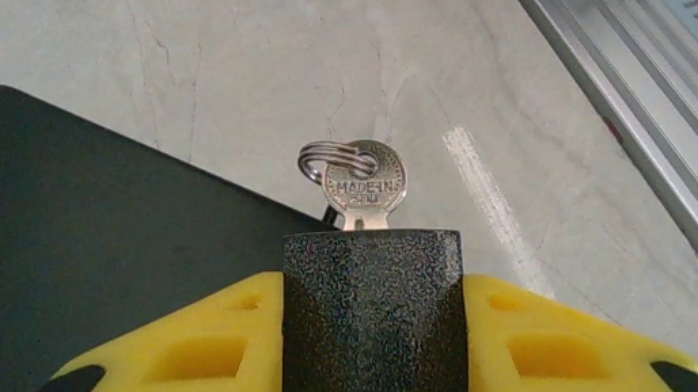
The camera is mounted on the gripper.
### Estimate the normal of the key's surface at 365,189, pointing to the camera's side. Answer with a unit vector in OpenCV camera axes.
[-0.11, -0.33, -0.94]

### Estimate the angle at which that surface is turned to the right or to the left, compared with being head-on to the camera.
to the left by 5°

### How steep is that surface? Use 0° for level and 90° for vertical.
7°

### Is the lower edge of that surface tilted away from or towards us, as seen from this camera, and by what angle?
towards us by 20°

